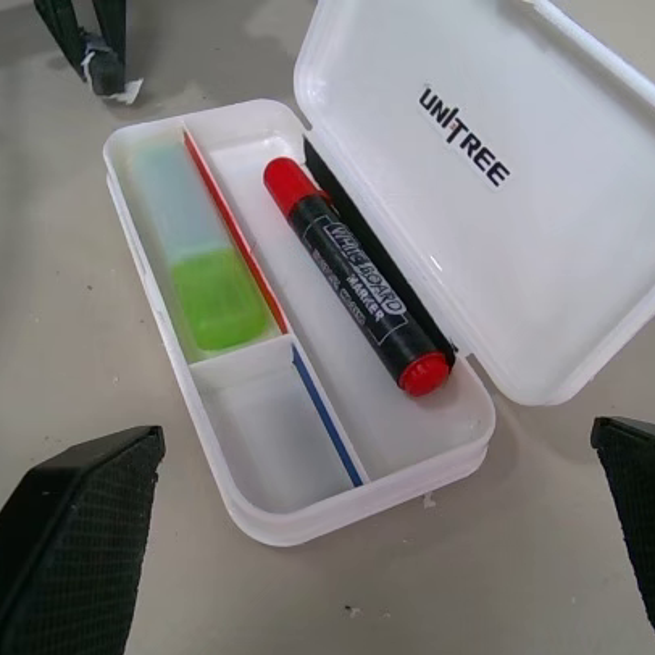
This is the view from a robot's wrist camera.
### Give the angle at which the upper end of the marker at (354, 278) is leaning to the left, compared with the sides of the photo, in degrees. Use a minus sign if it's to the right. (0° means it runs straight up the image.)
35

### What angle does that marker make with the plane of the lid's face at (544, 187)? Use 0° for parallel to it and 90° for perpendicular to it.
5 degrees.

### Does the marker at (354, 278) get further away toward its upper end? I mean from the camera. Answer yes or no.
Yes.

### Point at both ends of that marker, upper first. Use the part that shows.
(272, 160) and (432, 391)

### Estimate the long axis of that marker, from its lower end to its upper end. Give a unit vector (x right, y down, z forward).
x=-0.43, y=-0.69, z=0.59

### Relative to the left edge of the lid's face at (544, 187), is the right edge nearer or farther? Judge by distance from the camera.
Nearer.

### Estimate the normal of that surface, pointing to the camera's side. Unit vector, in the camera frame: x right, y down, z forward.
x=-0.84, y=-0.06, z=-0.54

